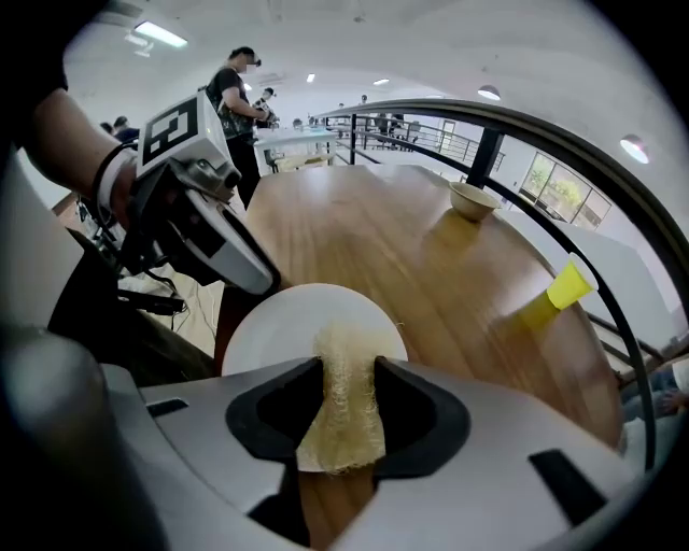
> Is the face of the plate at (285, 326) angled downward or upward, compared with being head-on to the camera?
Up.
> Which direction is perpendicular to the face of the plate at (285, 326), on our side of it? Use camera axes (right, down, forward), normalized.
x=0.04, y=-0.58, z=-0.81
